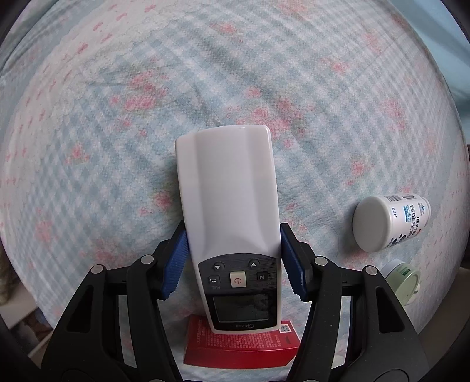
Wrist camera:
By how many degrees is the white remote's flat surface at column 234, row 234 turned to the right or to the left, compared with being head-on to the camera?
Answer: left by 2°
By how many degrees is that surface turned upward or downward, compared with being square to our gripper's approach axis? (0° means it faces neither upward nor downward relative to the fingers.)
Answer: up by 12°
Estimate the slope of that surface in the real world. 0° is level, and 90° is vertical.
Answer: 5°
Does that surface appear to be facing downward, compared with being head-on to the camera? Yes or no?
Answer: yes
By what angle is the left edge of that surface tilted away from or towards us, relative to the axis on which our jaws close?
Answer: away by 2°
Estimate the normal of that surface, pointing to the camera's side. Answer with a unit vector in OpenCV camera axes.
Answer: [-0.03, 0.11, -0.99]
